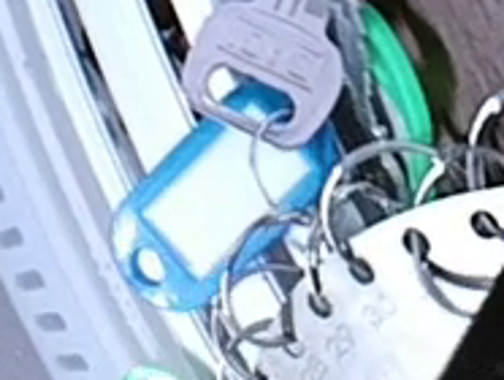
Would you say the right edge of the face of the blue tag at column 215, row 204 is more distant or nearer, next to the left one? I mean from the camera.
Nearer.

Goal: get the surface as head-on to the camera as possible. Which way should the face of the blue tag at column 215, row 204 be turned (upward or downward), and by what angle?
Turn it upward by 23 deg.

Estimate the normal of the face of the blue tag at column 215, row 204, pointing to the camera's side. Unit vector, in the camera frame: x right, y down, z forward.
(-0.47, 0.33, -0.82)

